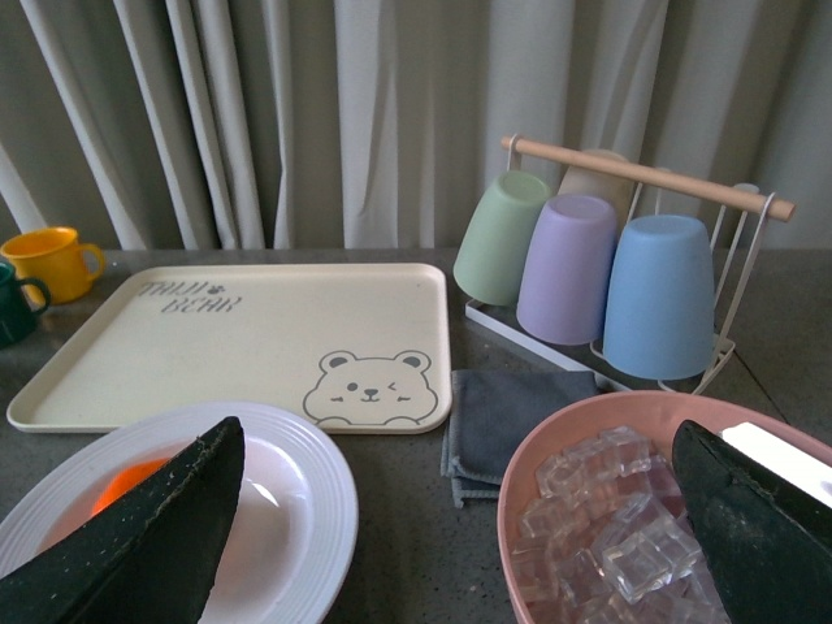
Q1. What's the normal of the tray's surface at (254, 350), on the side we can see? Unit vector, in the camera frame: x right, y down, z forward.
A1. (-0.03, -0.84, -0.55)

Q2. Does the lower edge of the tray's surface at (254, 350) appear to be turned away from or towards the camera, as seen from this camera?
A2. Towards the camera.

